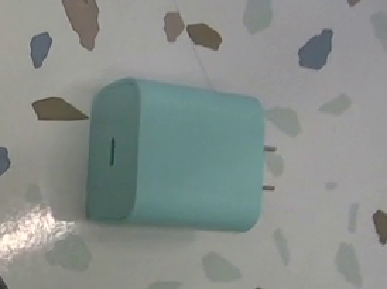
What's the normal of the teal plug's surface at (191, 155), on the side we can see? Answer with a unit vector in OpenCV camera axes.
[0.61, -0.10, -0.79]
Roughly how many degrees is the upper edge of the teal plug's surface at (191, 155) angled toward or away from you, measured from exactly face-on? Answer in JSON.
{"direction": "away", "degrees": 6}
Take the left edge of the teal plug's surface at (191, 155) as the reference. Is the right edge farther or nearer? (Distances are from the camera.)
Farther
